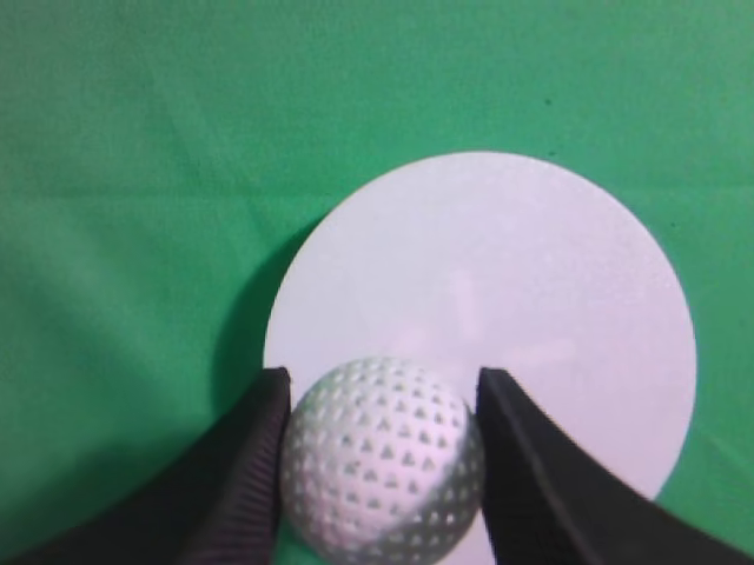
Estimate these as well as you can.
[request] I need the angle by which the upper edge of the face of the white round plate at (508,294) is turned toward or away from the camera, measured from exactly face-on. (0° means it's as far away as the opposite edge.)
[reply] toward the camera by 3°
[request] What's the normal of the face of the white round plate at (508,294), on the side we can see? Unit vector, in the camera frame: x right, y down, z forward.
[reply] (-0.06, 0.04, -1.00)
